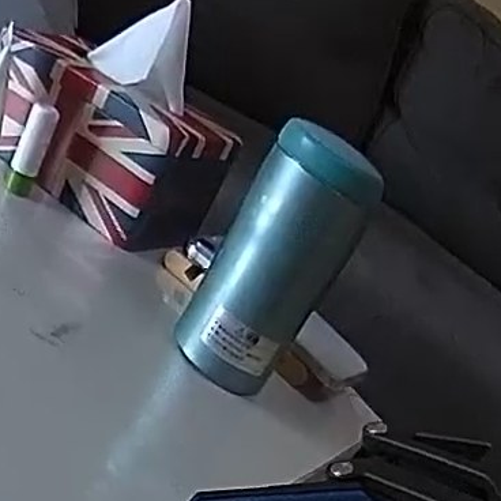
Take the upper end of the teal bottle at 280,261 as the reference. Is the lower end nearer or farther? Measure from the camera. Farther
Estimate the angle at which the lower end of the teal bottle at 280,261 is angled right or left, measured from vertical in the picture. 29 degrees left
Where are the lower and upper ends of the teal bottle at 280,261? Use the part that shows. 209,380 and 344,140
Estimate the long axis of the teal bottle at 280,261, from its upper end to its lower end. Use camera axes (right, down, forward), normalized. x=-0.50, y=0.82, z=0.29
